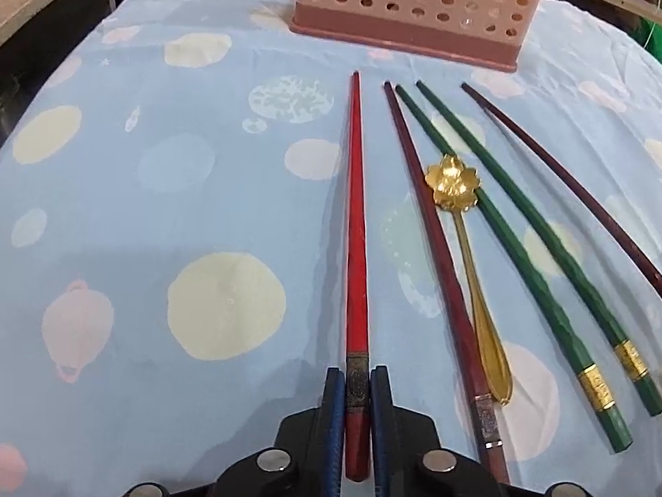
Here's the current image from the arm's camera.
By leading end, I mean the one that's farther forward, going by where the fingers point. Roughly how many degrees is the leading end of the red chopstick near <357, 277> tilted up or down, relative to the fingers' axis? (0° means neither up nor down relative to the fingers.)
34° up
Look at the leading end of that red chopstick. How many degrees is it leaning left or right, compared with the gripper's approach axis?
0°
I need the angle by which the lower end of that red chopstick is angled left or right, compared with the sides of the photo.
1° right
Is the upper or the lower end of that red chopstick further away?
The upper end
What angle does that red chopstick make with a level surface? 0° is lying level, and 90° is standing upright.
8°
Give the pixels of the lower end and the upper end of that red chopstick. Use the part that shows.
<359, 482> and <354, 72>
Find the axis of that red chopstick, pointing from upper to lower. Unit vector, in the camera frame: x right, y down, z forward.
[-0.03, 0.73, -0.68]
